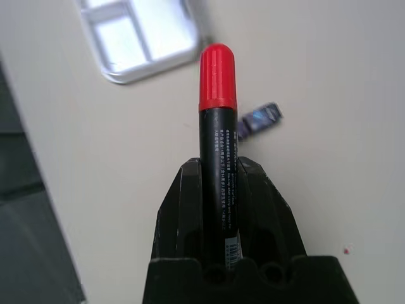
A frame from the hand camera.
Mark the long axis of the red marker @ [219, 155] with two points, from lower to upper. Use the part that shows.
[223, 268] and [214, 44]
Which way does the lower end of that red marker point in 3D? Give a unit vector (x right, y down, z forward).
(0.03, 0.99, -0.11)
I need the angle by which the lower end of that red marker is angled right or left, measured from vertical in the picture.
2 degrees right.
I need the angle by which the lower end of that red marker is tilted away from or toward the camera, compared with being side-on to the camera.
6 degrees toward the camera.
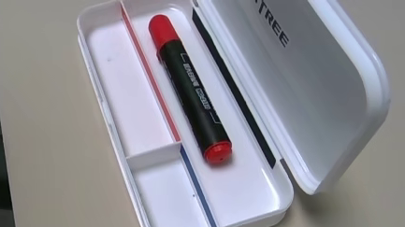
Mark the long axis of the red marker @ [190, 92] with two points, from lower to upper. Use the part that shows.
[221, 162] and [156, 15]
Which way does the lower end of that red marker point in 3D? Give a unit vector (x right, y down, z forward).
(0.36, 0.75, -0.56)
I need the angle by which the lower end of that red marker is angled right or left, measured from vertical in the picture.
24 degrees right.
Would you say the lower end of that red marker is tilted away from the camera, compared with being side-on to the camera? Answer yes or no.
No.
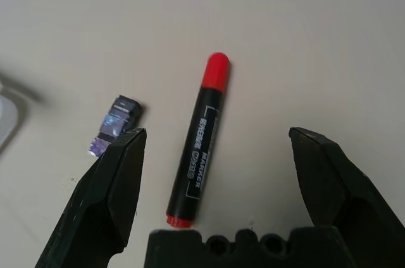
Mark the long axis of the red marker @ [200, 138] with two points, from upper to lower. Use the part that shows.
[222, 53] and [177, 227]
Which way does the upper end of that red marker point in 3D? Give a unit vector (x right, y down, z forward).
(0.24, -0.94, 0.23)
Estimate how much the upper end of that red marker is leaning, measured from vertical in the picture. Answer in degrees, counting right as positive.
15
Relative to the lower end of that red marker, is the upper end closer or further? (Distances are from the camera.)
Further.
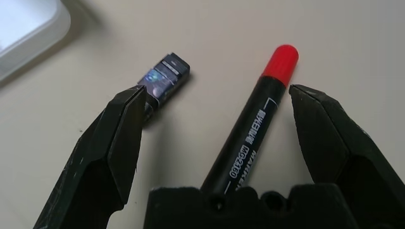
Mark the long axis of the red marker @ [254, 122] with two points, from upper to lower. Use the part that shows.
[288, 45] and [218, 201]
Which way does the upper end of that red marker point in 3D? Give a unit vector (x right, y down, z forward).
(0.47, -0.84, 0.29)
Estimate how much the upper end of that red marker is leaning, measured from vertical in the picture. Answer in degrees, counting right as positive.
24
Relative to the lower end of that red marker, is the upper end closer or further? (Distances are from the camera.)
Further.
